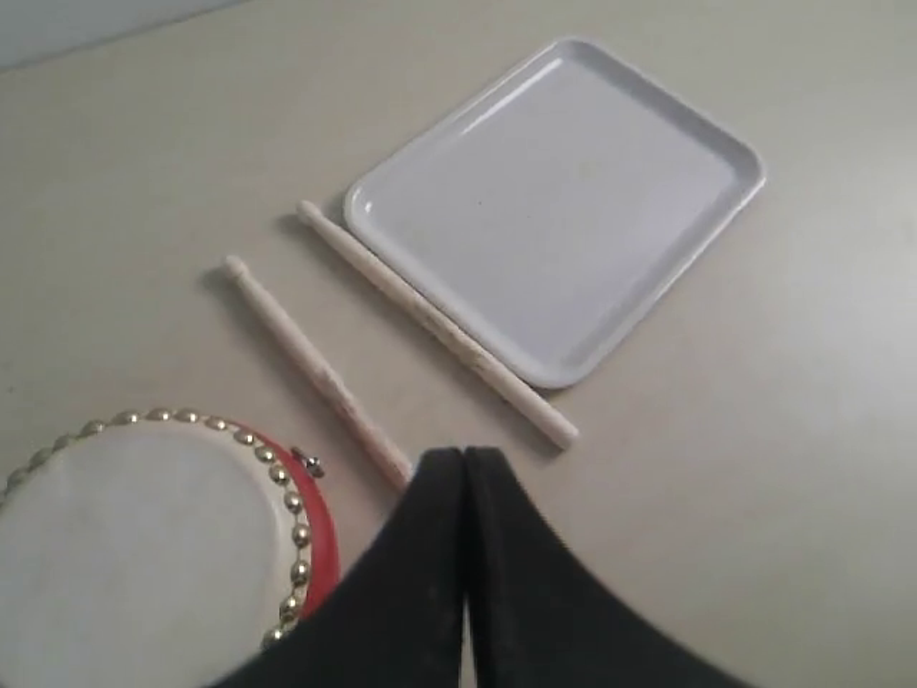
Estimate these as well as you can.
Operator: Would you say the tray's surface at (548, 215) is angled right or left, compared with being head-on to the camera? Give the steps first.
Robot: Normal (right, down, forward): (0.10, -0.45, -0.89)
Result: Right
